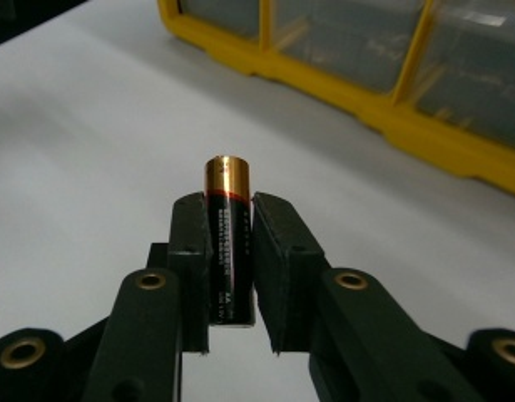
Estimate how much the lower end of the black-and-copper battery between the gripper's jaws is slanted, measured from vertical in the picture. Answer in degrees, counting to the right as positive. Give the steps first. Ends: lower 233,325; upper 225,156
Result: 3
